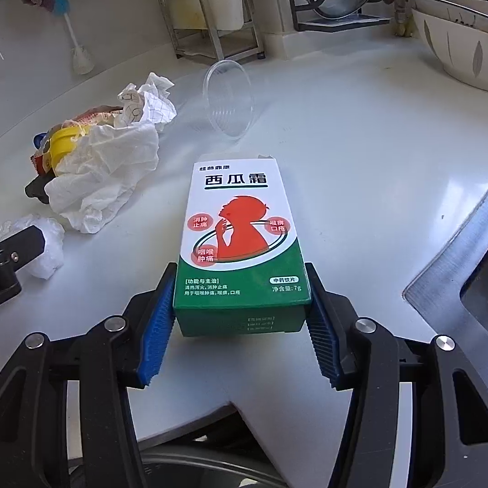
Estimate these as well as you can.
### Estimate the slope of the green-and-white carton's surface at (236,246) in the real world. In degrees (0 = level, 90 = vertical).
12 deg.

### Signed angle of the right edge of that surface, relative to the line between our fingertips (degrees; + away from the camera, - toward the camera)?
-2

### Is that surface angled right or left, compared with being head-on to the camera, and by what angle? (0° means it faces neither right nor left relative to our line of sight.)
Left by 3 deg.

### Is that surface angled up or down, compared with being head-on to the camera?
Up.

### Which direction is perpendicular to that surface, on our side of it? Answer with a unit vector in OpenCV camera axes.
x=-0.02, y=-0.67, z=-0.74

